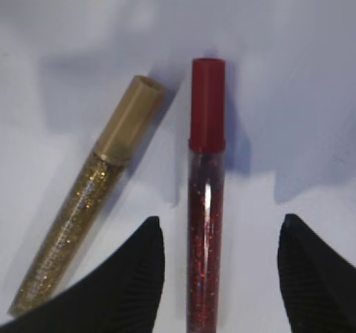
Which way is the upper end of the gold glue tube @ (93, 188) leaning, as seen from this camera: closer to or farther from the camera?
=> Closer to the camera.
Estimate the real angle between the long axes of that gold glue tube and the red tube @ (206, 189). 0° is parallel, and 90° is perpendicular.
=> 30°.
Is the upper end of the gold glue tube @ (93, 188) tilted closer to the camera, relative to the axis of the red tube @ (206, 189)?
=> Yes.
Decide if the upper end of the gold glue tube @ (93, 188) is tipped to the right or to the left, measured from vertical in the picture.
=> To the right.
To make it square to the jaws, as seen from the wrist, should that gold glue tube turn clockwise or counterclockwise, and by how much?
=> Turn it 32° counterclockwise.
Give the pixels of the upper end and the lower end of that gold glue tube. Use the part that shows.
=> (152, 80) and (21, 318)
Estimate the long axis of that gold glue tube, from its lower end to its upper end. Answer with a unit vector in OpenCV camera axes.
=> x=0.49, y=-0.77, z=-0.41
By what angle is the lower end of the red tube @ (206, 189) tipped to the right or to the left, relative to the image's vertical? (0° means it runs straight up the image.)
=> 1° to the left.
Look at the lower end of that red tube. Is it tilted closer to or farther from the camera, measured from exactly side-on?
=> Farther from the camera.
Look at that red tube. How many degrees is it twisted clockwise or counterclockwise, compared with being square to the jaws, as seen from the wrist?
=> 2° clockwise.
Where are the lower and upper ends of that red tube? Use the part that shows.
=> (203, 332) and (209, 58)
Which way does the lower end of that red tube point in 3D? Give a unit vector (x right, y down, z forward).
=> x=0.01, y=0.93, z=0.37
